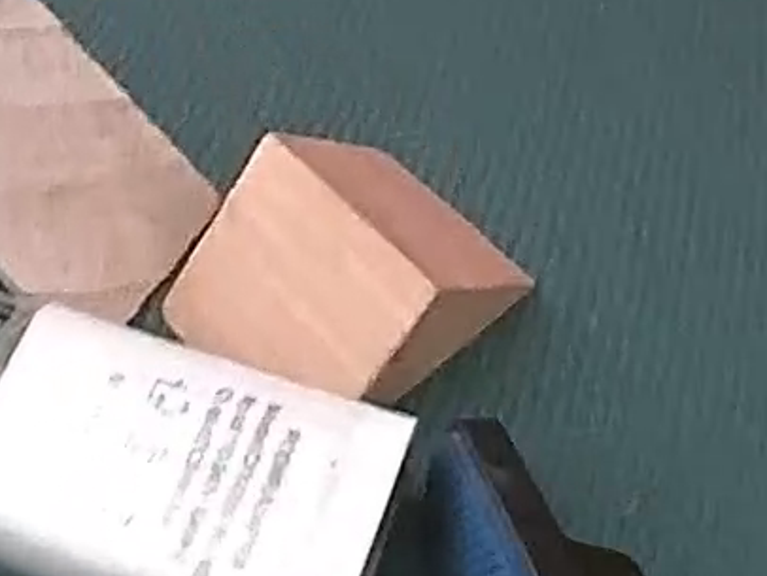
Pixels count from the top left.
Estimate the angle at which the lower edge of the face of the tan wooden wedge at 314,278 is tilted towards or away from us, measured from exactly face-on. 0°
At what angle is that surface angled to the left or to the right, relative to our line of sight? to the left by 34°
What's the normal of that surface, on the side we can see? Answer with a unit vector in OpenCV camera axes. [-0.50, 0.01, -0.86]
